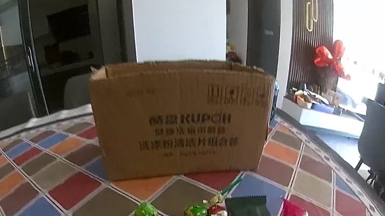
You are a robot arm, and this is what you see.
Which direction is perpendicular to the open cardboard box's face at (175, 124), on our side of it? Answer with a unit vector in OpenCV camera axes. (0.20, 0.33, -0.92)
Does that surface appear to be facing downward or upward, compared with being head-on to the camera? down
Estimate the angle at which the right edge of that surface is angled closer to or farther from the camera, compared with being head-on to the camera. farther by 8°
